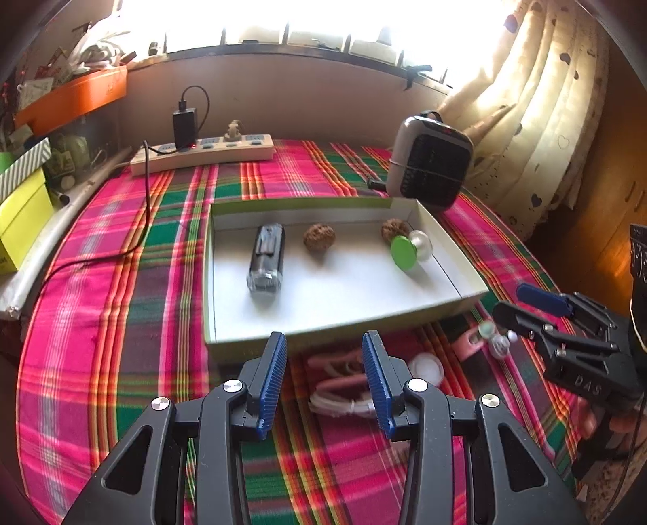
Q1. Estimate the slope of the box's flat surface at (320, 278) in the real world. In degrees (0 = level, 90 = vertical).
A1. 1°

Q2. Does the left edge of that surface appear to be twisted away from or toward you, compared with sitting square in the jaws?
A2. toward

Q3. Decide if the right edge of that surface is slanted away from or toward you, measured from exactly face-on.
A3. away

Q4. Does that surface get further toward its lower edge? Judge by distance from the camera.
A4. nope

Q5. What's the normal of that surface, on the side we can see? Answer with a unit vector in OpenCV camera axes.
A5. [0.17, -0.69, -0.71]

